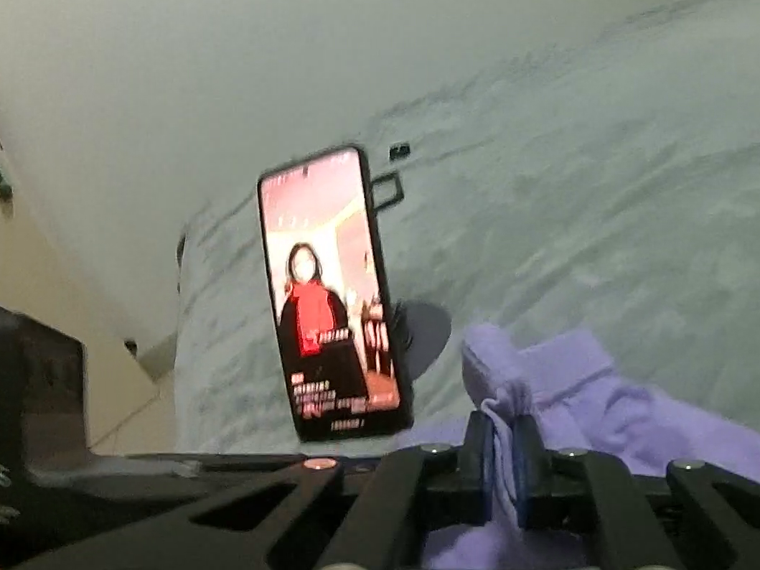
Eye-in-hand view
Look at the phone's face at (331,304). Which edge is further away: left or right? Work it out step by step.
Normal (right, down, forward): (-0.41, -0.03, -0.91)
Result: Left

